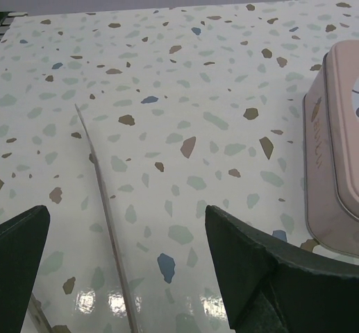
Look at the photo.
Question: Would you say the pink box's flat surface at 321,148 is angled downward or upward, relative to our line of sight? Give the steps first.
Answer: Normal (right, down, forward): x=-0.97, y=-0.19, z=0.11
Result: up

